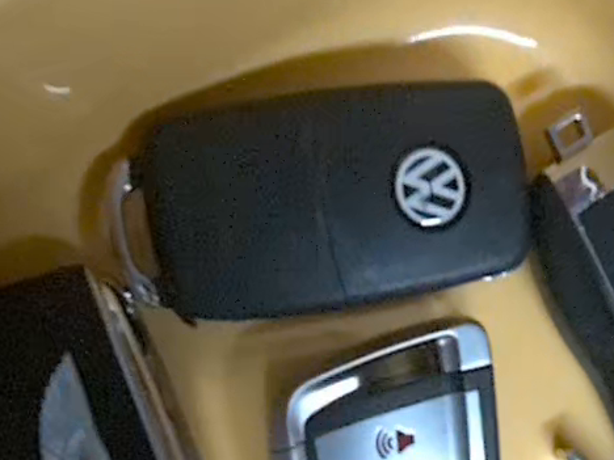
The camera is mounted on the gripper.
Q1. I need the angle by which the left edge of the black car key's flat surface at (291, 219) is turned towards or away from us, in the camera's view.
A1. Towards us by 1°

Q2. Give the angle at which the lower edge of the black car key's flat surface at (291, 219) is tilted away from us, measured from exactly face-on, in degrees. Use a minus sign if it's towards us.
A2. -4

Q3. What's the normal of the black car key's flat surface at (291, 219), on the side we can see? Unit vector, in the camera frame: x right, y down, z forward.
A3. (0.03, -0.06, -1.00)

